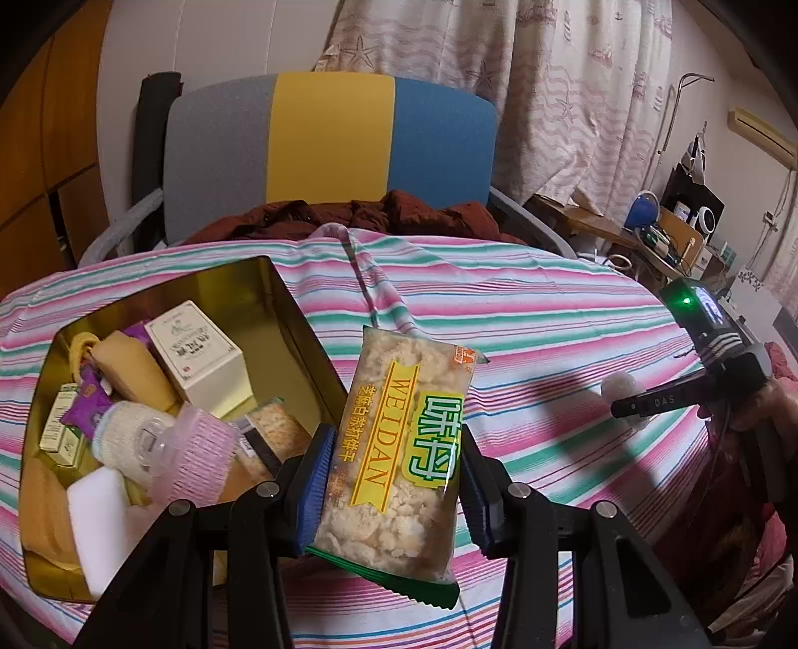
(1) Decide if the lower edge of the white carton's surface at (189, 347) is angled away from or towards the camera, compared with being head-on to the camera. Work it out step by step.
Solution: Normal (right, down, forward): [0.14, -0.78, -0.61]
Result: towards
